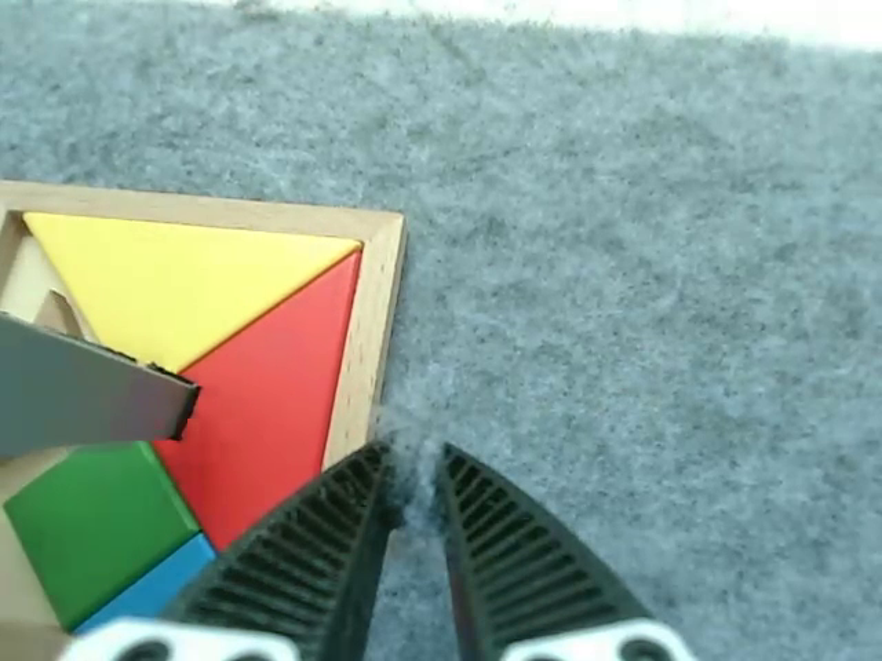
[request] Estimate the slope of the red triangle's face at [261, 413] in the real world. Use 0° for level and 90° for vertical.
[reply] 1 deg
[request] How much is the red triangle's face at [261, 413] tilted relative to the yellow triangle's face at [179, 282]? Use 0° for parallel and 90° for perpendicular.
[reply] 1 deg
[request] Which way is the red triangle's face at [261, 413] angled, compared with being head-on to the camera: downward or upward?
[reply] up
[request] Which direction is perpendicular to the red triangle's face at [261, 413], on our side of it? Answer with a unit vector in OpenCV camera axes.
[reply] [-0.05, -0.33, -0.94]
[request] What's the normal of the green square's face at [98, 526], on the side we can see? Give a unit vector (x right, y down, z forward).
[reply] [-0.07, -0.33, -0.94]
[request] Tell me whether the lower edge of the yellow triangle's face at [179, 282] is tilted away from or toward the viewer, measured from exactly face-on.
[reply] toward
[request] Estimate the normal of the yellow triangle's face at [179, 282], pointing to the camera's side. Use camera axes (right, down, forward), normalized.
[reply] [-0.06, -0.34, -0.94]
